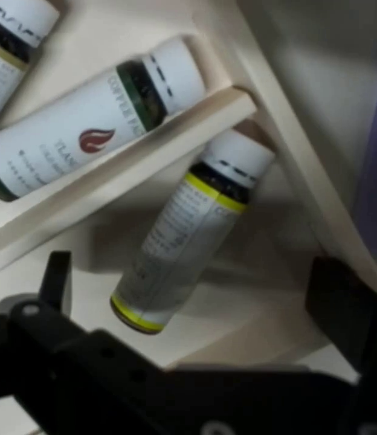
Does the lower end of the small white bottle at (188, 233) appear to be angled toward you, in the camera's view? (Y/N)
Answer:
N
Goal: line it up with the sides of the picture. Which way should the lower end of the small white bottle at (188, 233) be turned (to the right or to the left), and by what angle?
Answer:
Turn it 31 deg to the right.
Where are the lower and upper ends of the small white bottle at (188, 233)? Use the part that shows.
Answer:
(130, 327) and (247, 136)
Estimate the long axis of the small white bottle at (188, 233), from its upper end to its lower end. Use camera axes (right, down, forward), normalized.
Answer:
x=-0.49, y=0.83, z=0.24
